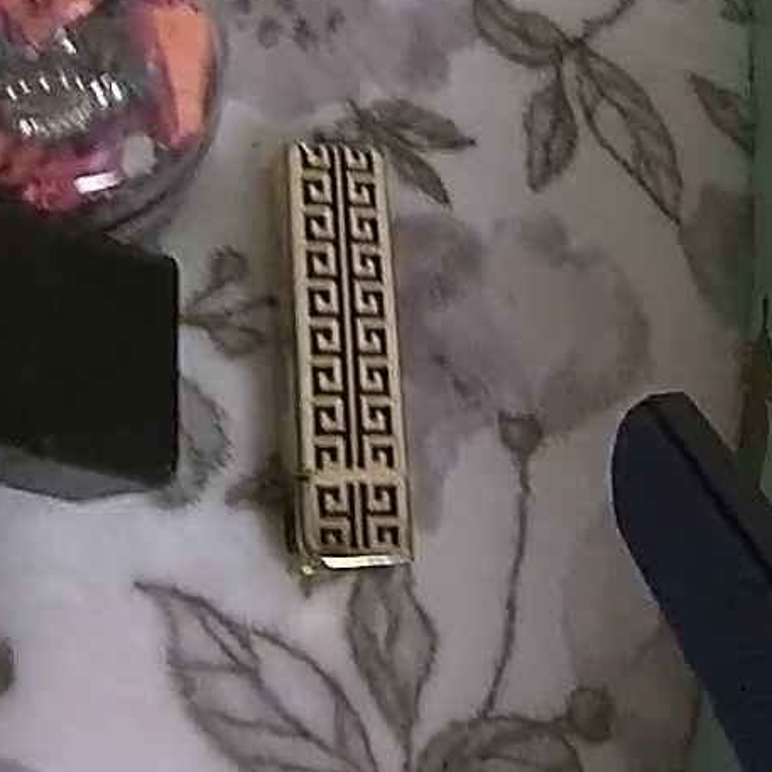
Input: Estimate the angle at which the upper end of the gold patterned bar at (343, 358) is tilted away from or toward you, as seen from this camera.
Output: away from me by 14 degrees
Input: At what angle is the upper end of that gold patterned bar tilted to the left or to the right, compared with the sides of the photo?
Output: to the left by 3 degrees
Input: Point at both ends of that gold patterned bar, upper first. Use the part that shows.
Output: (328, 139) and (355, 576)
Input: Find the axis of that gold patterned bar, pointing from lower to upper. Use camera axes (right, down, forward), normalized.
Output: [-0.08, -0.98, 0.20]
